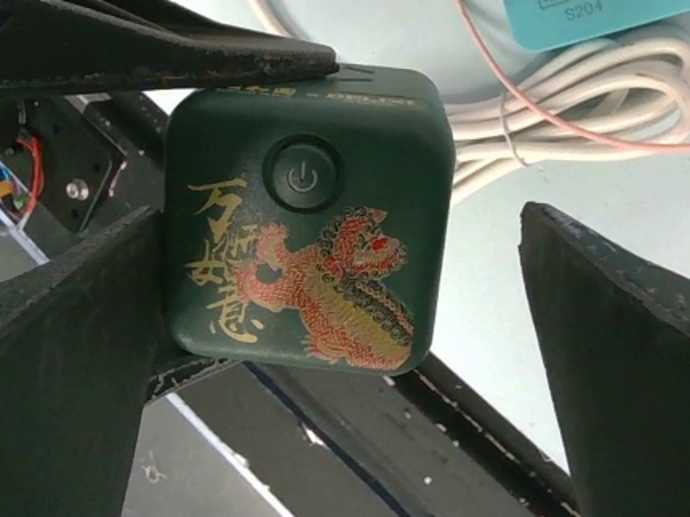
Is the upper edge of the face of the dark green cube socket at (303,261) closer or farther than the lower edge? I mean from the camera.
closer
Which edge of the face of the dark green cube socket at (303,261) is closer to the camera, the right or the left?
right
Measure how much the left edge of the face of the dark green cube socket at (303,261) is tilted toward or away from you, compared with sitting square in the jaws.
away by 5 degrees
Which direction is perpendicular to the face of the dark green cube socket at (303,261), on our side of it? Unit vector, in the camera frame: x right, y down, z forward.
[-0.09, 0.39, -0.92]
